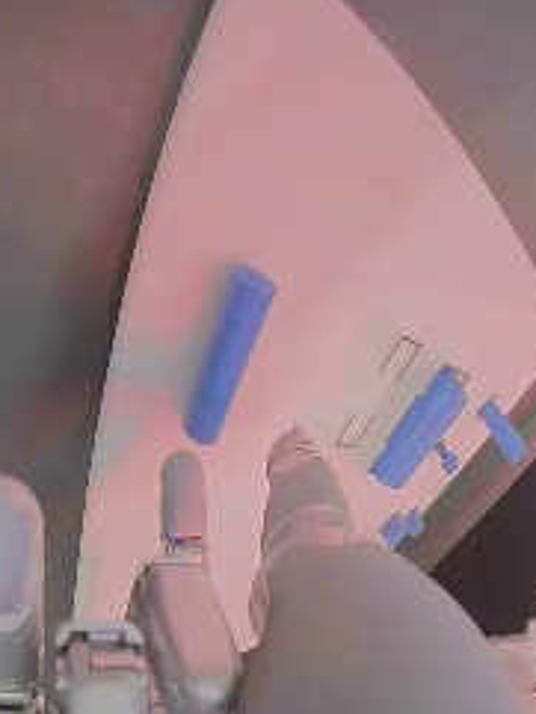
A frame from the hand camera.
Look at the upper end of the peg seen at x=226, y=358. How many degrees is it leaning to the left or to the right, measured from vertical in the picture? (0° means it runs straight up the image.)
20 degrees right.
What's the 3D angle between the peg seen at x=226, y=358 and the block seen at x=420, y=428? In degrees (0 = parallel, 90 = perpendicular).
5 degrees.
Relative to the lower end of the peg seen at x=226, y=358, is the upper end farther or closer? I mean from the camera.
Closer.
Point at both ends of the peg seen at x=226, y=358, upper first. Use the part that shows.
x=258, y=272 and x=196, y=442
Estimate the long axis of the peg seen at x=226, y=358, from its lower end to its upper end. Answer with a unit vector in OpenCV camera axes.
x=0.43, y=-0.81, z=-0.40
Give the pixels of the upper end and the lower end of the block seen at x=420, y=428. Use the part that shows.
x=462, y=376 and x=379, y=479
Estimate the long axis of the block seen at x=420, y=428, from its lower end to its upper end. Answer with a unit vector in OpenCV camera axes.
x=0.44, y=-0.76, z=-0.47
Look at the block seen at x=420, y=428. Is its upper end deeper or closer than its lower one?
Closer.
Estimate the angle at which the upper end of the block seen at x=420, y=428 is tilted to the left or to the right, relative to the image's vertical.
38 degrees right.
